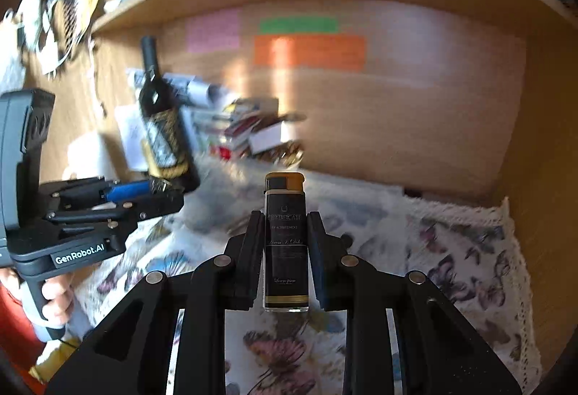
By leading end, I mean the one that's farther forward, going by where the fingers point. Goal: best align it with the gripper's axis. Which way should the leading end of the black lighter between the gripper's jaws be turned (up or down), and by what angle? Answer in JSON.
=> {"turn": "down", "degrees": 43}
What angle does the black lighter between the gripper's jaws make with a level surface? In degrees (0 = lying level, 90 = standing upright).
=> 26°
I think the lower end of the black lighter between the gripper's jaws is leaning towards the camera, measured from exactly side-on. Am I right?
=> Yes
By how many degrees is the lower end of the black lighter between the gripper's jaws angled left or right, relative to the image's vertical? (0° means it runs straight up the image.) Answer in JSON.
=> {"direction": "right", "degrees": 1}
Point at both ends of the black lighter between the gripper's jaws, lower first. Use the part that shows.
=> x=287, y=311 and x=285, y=172
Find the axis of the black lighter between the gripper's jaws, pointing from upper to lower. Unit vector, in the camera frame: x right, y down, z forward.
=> [0.02, 0.92, -0.40]
